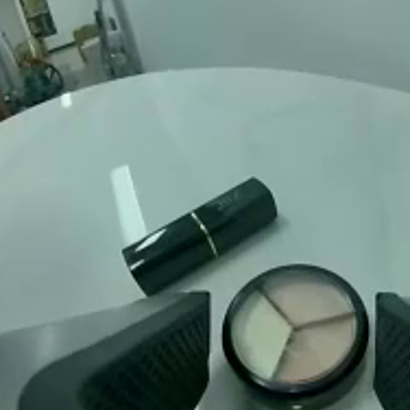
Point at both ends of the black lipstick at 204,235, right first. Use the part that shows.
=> 272,194 and 131,275
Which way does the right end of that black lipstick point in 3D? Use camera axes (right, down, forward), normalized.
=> [0.87, -0.48, 0.11]
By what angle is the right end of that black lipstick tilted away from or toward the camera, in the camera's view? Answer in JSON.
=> {"direction": "away", "degrees": 4}
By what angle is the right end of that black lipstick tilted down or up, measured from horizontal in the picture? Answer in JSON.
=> {"direction": "up", "degrees": 30}
